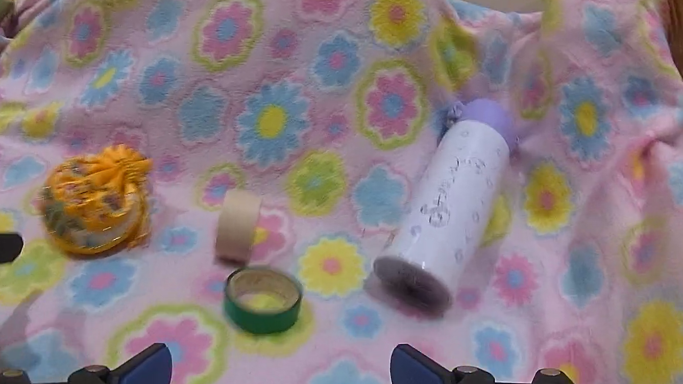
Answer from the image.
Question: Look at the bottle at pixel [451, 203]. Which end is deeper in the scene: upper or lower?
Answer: Upper

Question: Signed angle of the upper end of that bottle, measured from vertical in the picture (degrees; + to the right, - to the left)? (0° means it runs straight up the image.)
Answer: 23

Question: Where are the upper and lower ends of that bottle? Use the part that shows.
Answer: [490, 99] and [403, 305]

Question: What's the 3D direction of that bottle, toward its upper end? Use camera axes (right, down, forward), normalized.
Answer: [0.47, -0.72, 0.51]

